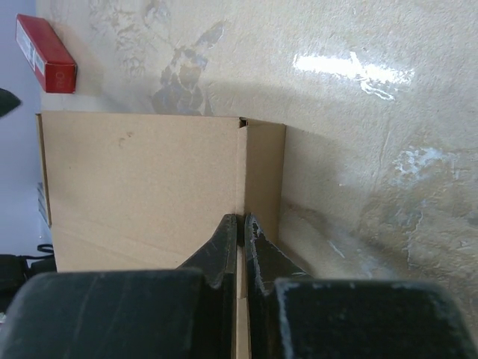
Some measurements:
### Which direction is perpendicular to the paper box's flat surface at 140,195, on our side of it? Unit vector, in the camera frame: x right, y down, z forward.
x=-0.50, y=0.17, z=-0.85

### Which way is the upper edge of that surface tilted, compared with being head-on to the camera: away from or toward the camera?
toward

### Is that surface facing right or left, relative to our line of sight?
left

